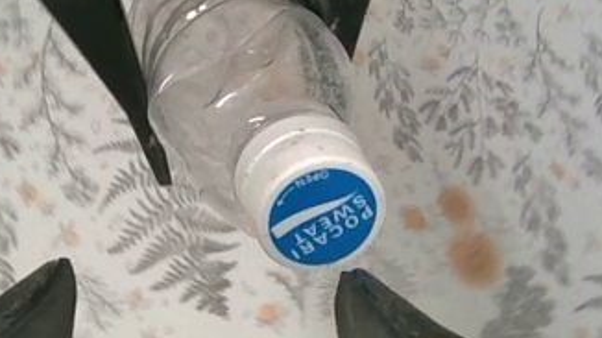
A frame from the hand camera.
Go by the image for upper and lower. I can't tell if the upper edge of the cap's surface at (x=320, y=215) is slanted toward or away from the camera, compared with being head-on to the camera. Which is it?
toward

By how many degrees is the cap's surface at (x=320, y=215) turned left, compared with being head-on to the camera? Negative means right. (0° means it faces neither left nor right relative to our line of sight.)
-19

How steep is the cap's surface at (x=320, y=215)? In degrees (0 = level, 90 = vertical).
47 degrees

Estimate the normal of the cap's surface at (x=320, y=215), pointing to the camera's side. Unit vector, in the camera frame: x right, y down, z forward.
x=0.27, y=0.42, z=-0.87

